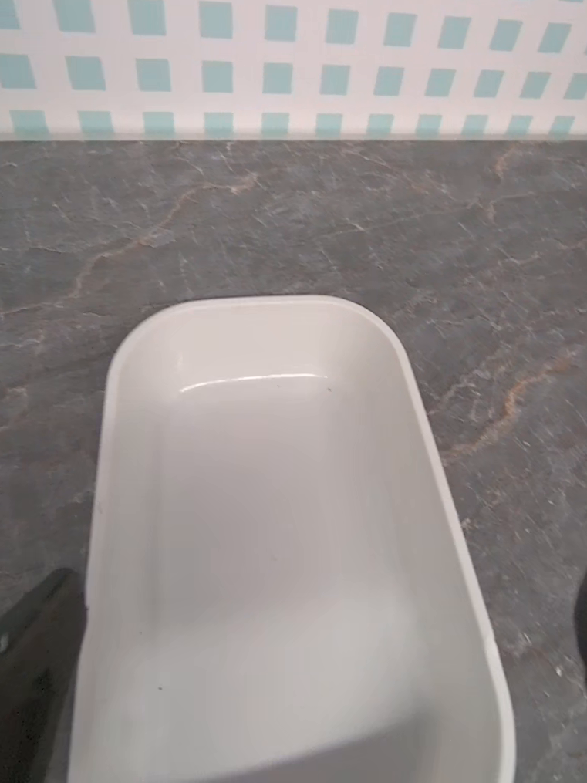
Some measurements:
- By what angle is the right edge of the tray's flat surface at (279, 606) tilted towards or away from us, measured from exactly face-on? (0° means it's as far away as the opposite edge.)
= 4° away from us.
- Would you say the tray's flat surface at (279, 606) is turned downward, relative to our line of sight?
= No.
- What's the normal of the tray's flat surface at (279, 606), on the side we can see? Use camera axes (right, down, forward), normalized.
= x=0.10, y=-0.51, z=-0.85
